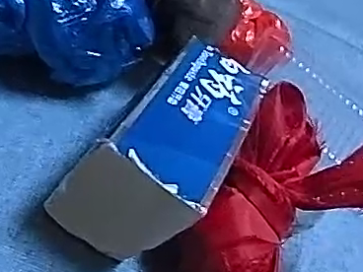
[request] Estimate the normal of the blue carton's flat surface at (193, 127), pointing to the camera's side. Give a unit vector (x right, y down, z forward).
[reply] (0.37, -0.68, -0.64)
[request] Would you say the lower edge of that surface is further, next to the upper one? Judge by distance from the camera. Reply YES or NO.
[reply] NO
